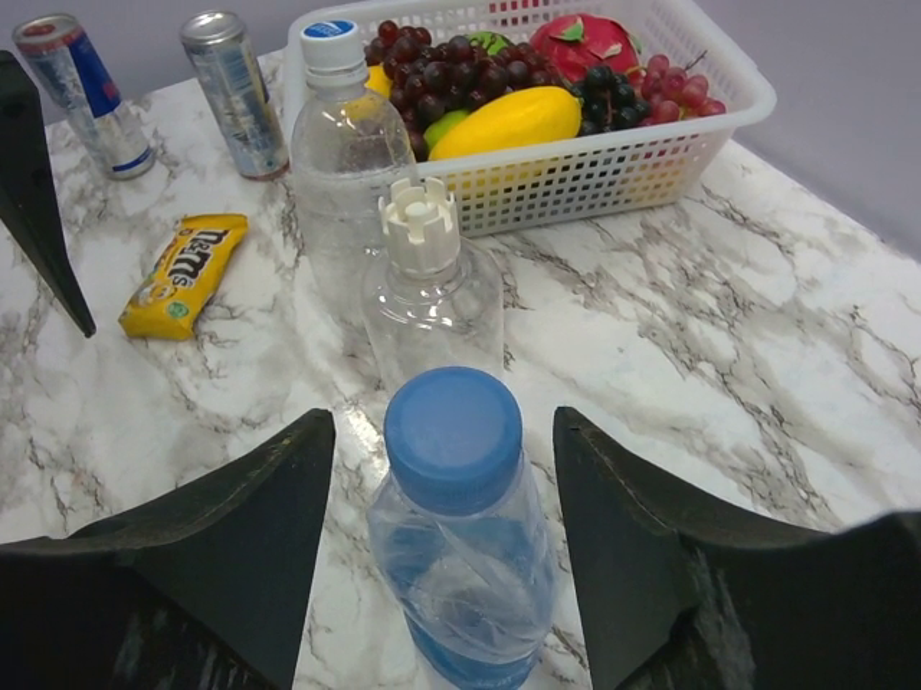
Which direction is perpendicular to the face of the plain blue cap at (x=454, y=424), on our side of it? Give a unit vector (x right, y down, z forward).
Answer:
[0.02, -0.64, -0.77]
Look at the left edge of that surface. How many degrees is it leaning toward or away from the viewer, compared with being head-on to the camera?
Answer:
1° toward
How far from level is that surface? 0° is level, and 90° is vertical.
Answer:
6°
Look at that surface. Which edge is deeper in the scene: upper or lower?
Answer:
upper
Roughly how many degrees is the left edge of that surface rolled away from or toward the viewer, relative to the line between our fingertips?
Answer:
2° toward
